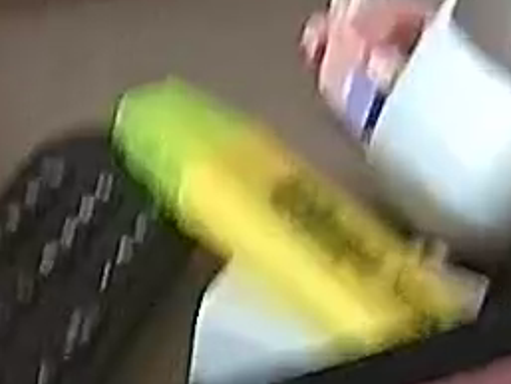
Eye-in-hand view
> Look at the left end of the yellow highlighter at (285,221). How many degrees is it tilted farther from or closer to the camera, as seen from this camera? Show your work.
Ends: left (120,97); right (445,349)
Axis, right to left (right, down, forward): [-0.67, -0.51, 0.53]
Result: 31 deg farther
